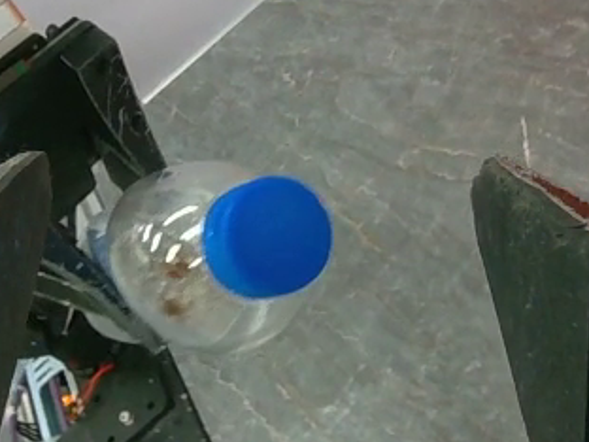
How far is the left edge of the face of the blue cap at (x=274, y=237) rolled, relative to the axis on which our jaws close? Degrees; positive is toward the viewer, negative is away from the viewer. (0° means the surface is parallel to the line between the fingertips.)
18
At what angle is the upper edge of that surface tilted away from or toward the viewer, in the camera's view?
Away by 3 deg.
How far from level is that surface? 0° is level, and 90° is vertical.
54 deg.
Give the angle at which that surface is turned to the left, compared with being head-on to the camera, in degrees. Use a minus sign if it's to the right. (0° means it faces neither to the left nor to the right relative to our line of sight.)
-18
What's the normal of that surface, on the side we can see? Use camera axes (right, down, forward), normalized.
x=0.34, y=-0.07, z=-0.94
